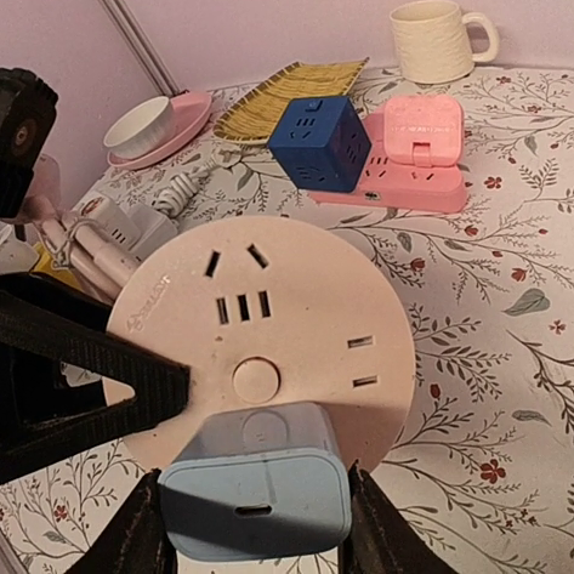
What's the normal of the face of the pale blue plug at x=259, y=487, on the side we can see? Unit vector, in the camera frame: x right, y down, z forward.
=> x=-0.01, y=-0.17, z=-0.99
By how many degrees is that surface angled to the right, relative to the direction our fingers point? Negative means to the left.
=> -6
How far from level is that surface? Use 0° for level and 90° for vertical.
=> 35 degrees
